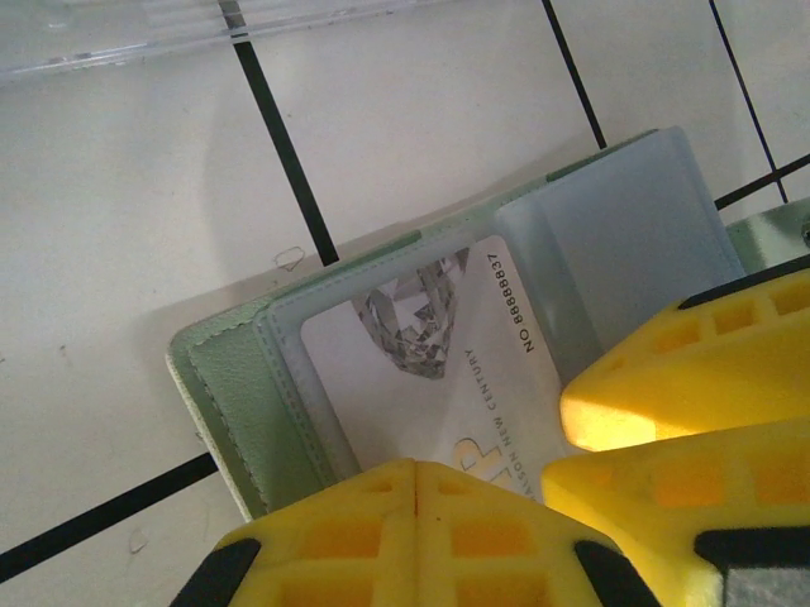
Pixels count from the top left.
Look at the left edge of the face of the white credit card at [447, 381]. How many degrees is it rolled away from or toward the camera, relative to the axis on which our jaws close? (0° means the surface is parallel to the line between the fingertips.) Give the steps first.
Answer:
Normal (right, down, forward): [0.44, -0.18, -0.88]
Line between the fingertips: [1.00, 0.00, 0.00]
Result: toward by 26 deg
